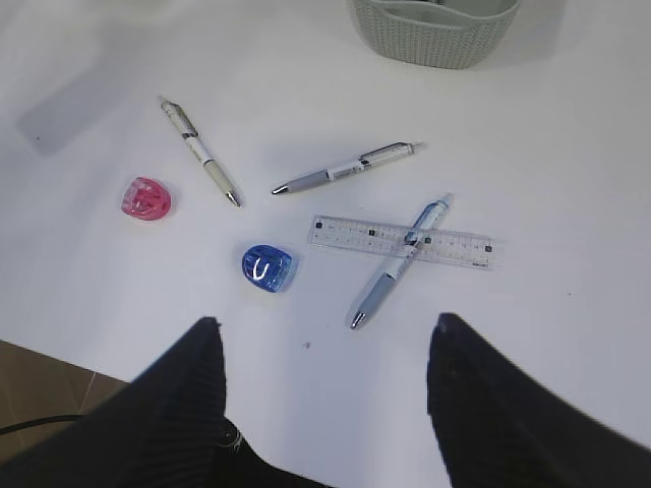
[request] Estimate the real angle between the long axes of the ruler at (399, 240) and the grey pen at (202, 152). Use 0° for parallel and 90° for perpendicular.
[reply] 45°
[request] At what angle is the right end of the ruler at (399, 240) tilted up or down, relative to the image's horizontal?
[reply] 7° down
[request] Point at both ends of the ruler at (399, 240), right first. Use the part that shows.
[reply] (494, 252) and (309, 228)
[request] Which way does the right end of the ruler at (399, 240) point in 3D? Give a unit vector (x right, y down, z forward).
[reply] x=0.97, y=0.13, z=-0.19
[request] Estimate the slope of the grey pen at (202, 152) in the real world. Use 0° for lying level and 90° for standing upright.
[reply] 0°
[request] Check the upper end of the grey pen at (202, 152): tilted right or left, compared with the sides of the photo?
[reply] left
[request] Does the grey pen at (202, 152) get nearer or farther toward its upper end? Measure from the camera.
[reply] farther
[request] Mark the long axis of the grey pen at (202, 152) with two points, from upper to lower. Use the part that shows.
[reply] (161, 94) and (239, 206)
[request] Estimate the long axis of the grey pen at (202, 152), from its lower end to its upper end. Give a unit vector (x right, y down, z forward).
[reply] x=-0.57, y=-0.77, z=0.27
